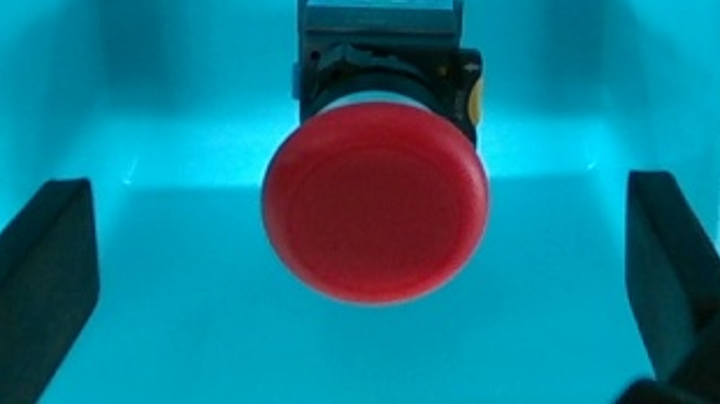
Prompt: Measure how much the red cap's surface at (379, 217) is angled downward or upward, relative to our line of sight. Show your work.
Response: Normal (right, down, forward): [-0.03, 0.56, -0.83]
Result: down by 35°

